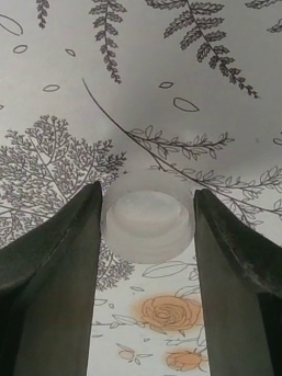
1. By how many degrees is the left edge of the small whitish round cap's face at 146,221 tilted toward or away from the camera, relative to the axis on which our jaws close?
5° toward the camera
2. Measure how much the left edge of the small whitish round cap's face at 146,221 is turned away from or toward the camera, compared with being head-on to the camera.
5° toward the camera
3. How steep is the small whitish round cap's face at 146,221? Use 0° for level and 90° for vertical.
27°
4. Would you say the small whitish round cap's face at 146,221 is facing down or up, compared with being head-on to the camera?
down
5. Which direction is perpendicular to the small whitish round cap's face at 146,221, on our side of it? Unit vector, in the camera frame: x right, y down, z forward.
[0.06, 0.26, -0.96]
